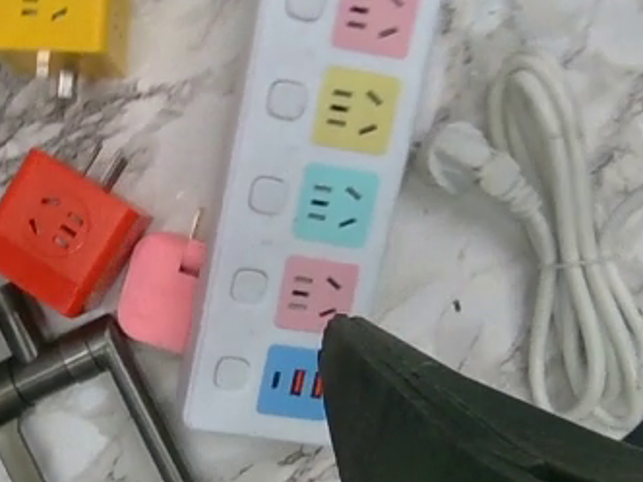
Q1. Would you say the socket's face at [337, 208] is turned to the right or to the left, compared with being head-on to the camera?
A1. right

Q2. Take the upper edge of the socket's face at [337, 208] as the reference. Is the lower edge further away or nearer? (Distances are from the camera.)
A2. further away

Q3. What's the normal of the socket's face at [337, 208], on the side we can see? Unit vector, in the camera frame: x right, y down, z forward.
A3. [0.30, 0.20, -0.93]

